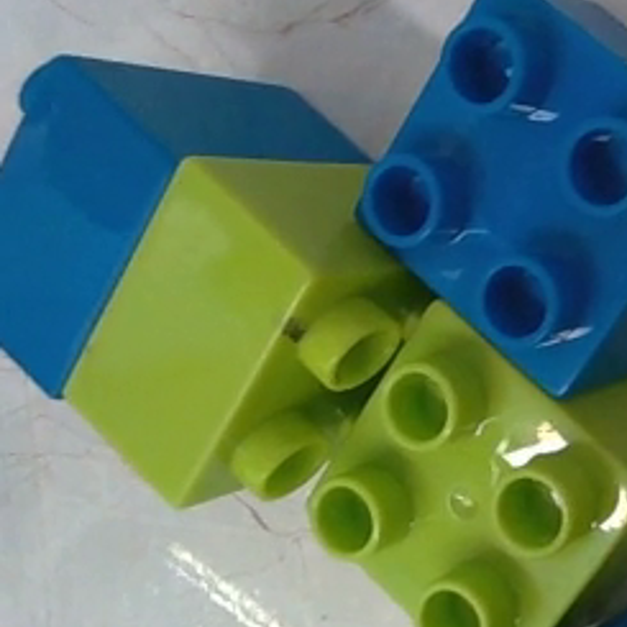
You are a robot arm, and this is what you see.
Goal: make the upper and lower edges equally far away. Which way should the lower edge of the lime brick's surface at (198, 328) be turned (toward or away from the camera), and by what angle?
turn it 10° toward the camera
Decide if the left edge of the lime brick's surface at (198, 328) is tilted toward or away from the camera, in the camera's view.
away from the camera
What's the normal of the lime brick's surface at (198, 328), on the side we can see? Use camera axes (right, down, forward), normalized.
x=-0.67, y=0.11, z=-0.73
